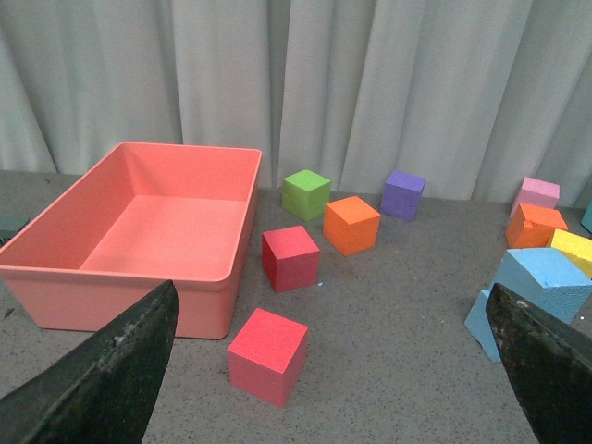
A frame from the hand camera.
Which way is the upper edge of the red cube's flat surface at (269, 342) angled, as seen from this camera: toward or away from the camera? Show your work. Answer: Normal (right, down, forward): (0.06, -0.81, -0.59)
Result: away from the camera
